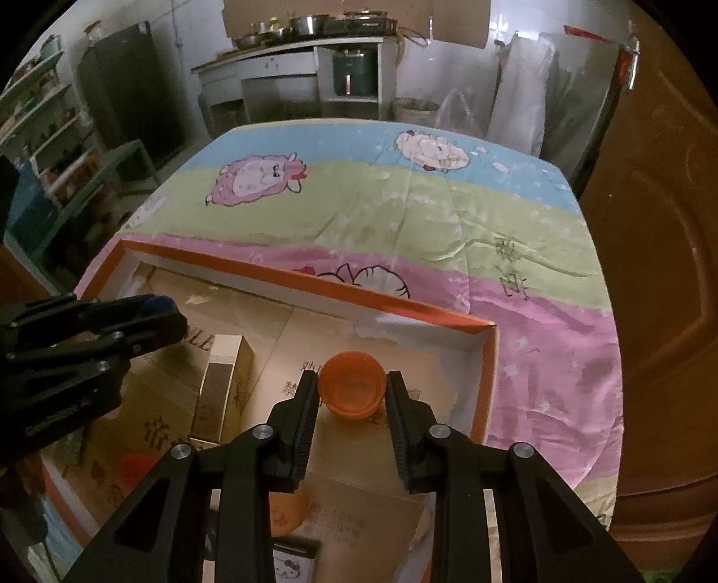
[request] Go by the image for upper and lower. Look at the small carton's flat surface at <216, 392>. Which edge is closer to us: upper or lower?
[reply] lower
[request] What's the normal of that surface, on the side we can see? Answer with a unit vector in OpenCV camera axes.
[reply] [-0.01, -0.64, -0.77]
